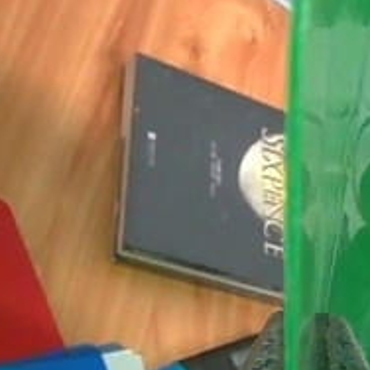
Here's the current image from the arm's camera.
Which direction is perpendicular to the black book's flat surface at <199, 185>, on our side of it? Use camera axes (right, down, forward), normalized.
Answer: x=0.47, y=-0.46, z=-0.75
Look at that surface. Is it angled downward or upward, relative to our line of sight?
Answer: Up
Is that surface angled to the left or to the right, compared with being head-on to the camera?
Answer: Right
